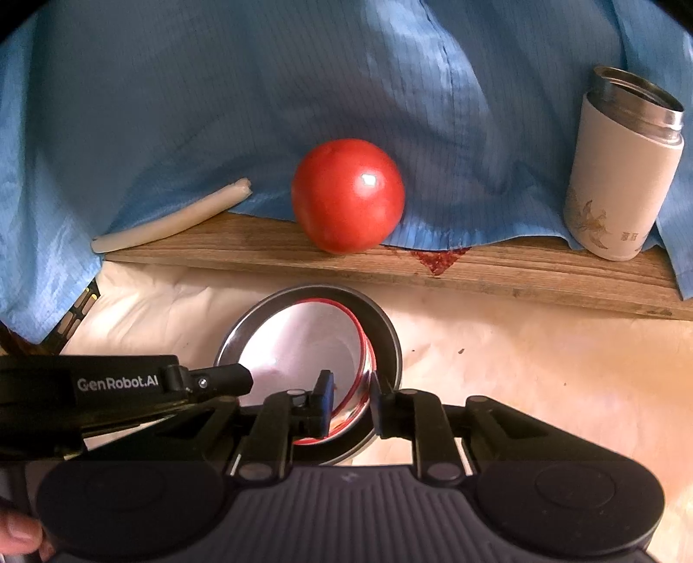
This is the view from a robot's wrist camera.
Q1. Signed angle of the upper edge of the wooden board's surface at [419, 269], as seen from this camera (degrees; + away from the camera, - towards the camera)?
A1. 34

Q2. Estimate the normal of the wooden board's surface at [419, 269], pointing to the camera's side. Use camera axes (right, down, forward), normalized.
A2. (-0.27, -0.53, -0.80)

